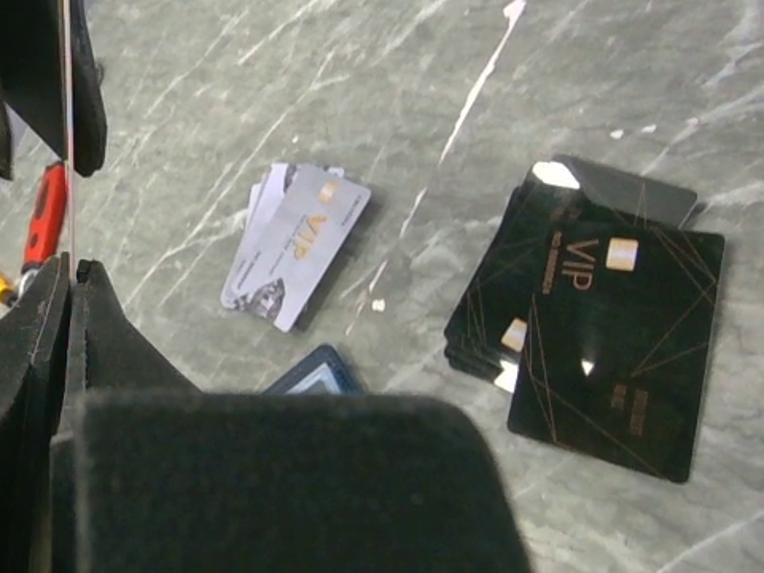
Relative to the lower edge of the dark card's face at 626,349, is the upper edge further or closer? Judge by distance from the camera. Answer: Further
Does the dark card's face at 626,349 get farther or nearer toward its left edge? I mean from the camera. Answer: Farther
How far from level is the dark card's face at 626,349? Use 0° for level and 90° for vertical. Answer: 7°
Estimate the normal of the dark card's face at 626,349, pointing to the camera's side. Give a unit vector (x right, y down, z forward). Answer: x=-0.44, y=-0.27, z=-0.85
